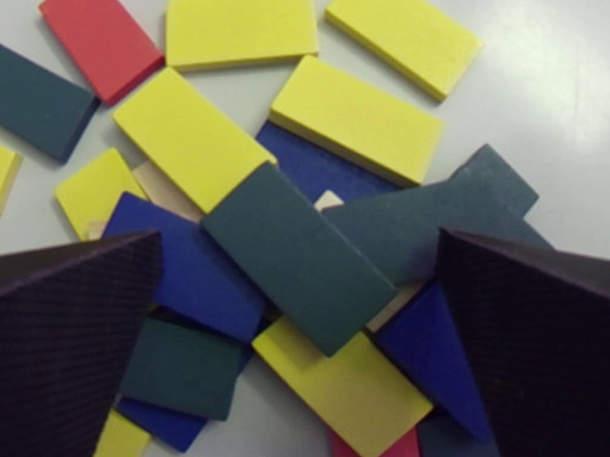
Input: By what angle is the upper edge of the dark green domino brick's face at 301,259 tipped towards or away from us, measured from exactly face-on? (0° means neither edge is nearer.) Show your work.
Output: Normal (right, down, forward): (0.02, -0.09, -1.00)
Result: away by 2°
